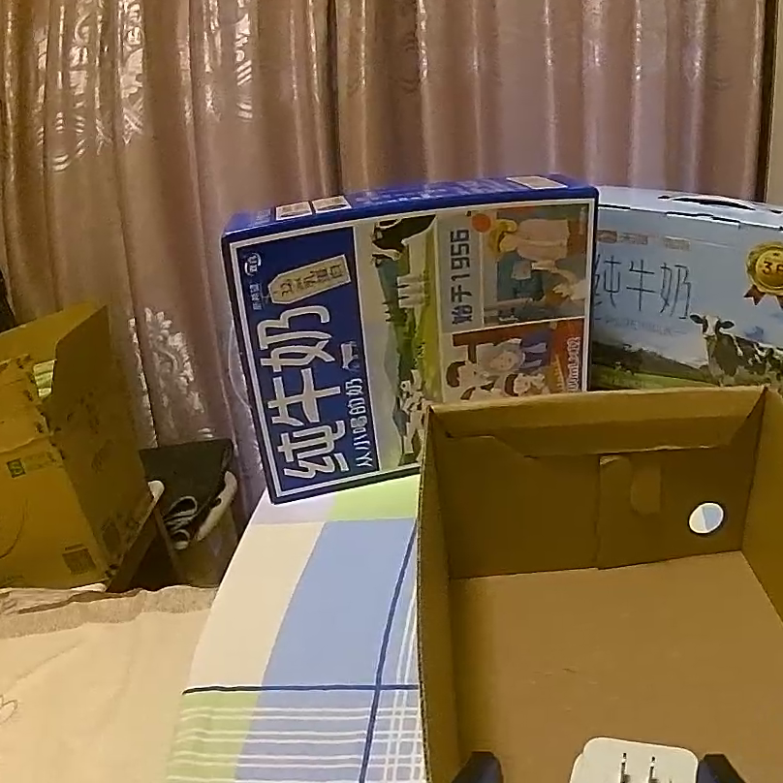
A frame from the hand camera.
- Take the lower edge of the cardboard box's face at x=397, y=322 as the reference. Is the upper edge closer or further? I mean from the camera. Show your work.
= Normal (right, down, forward): x=0.17, y=0.38, z=-0.91
Result: closer
